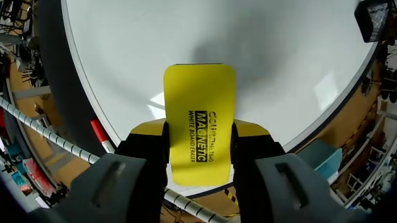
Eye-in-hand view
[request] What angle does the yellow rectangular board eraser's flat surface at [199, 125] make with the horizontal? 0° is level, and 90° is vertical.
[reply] 6°.
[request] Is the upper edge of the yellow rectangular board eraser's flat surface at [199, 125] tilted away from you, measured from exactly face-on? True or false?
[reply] False.
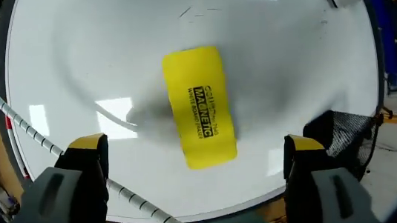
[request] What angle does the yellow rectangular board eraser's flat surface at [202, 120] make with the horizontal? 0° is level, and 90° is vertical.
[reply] 1°.
